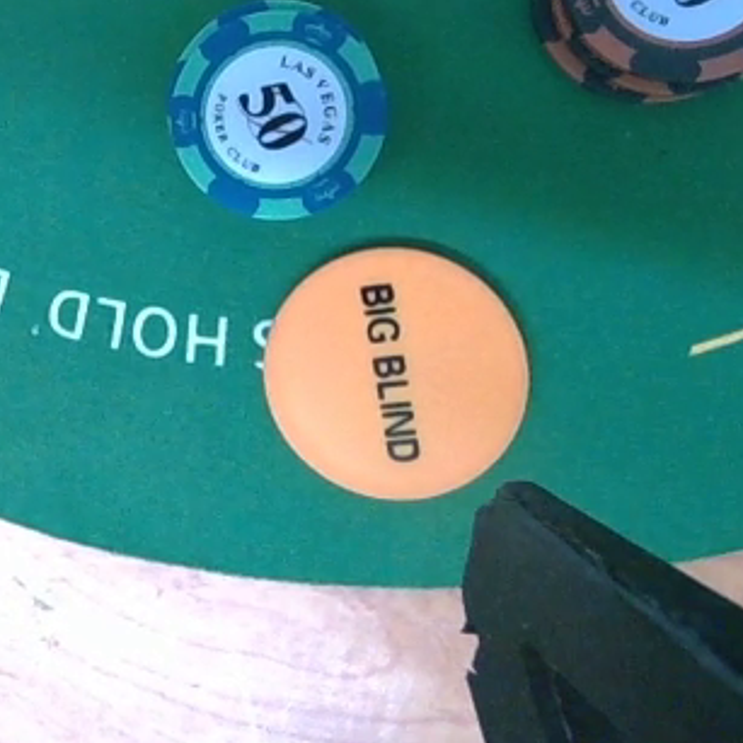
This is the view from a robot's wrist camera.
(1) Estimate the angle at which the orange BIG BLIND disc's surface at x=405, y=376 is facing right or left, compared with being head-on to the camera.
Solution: right by 6 deg
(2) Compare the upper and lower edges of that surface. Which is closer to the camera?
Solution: upper
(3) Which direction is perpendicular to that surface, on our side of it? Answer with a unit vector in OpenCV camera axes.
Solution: x=0.08, y=0.15, z=-0.99
